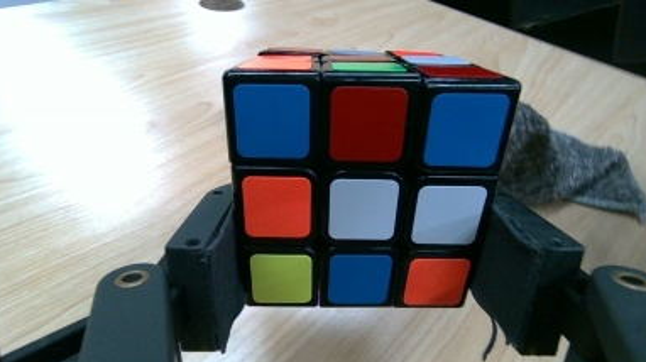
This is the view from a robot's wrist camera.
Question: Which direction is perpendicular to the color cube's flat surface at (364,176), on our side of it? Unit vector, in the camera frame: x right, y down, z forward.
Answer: [0.01, 0.38, -0.93]

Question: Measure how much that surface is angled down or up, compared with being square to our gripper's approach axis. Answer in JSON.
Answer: {"direction": "down", "degrees": 8}

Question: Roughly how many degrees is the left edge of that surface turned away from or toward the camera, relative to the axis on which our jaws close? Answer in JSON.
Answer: {"direction": "none", "degrees": 0}

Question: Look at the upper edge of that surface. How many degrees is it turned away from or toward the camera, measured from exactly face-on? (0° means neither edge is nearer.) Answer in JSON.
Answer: {"direction": "toward", "degrees": 22}

